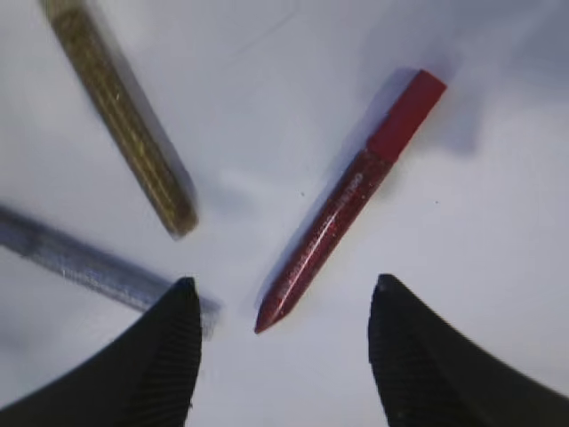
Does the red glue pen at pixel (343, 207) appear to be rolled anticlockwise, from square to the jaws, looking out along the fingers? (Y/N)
N
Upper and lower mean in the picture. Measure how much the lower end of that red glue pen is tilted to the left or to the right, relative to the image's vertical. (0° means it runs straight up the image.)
35° to the left.
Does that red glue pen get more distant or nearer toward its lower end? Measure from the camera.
More distant.
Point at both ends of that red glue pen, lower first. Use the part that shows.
(256, 332) and (434, 77)
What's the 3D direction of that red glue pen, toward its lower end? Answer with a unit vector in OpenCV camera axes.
x=-0.48, y=0.76, z=0.44
